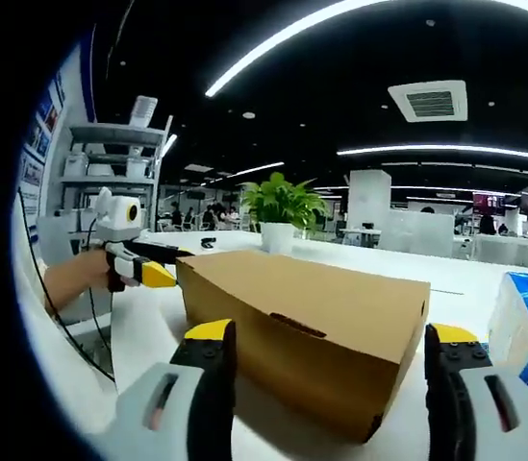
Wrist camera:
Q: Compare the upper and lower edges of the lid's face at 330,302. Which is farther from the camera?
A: upper
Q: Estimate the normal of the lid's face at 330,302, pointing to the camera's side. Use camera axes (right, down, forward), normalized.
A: [0.01, -1.00, -0.09]
